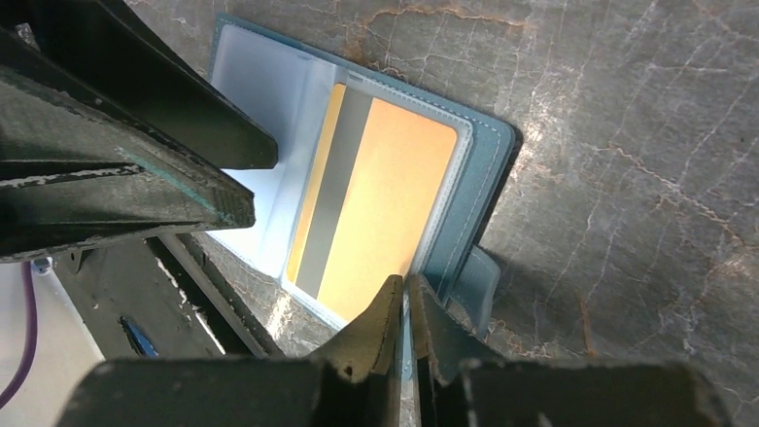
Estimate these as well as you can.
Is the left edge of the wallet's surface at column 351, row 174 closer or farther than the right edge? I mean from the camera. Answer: Farther
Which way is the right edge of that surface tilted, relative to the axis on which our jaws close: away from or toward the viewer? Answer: Toward
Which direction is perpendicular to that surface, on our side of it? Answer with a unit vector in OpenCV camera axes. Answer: [-0.58, 0.06, -0.81]
